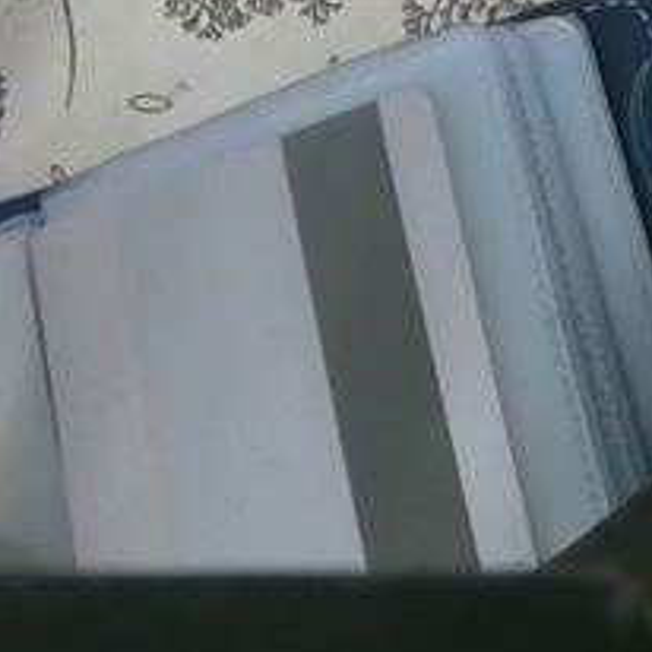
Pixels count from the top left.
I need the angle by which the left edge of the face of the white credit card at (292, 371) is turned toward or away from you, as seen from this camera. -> 31° away
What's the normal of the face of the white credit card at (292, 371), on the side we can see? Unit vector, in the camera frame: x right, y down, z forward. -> x=-0.50, y=-0.10, z=-0.86
